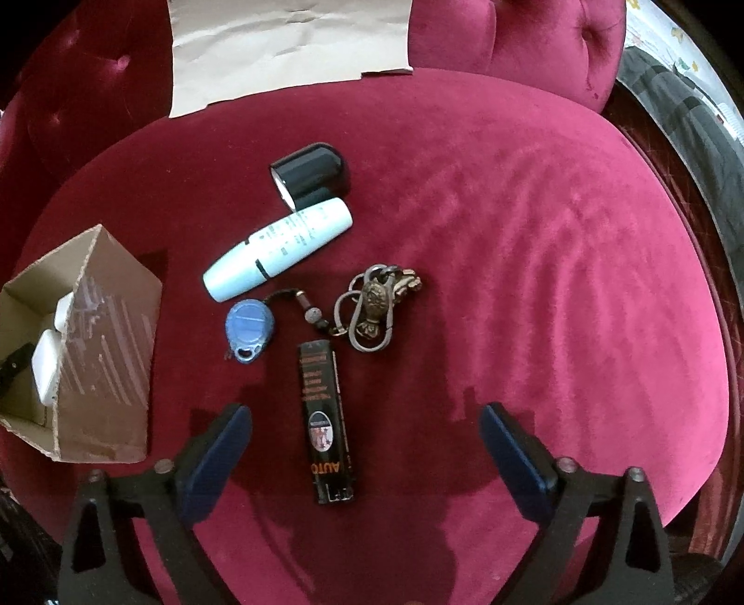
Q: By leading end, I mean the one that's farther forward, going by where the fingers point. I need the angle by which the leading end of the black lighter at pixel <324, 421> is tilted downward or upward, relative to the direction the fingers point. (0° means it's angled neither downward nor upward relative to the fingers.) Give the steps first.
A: Ends: upper <314, 340>; lower <337, 502>
Axis, lower to upper (right, down, forward): (-0.16, -0.90, 0.40)
Fingers: (-0.02, -0.18, 0.98)
Result: 56 deg up
